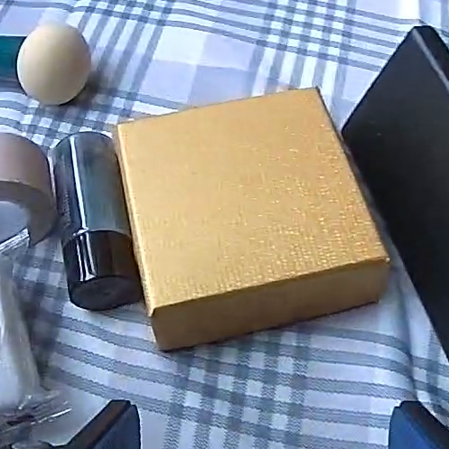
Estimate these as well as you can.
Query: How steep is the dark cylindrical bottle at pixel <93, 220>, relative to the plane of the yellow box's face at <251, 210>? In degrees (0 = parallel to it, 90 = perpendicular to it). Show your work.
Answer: Ends: upper <80, 131>; lower <108, 309>
Axis, lower to upper (right, down, forward): [-0.23, -0.86, 0.45]
Other normal: [-0.04, -0.53, -0.85]
Result: 5 degrees
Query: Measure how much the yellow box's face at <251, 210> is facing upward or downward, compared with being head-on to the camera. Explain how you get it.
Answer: Normal (right, down, forward): [-0.04, -0.53, -0.85]
Result: Upward by 33 degrees
